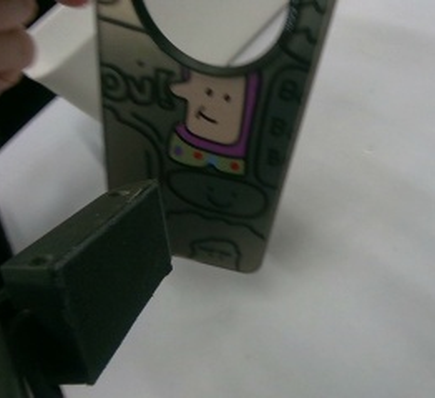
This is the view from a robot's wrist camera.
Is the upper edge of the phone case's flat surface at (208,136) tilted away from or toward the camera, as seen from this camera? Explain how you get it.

Normal (right, down, forward): x=-0.25, y=0.56, z=-0.79
Result: Toward

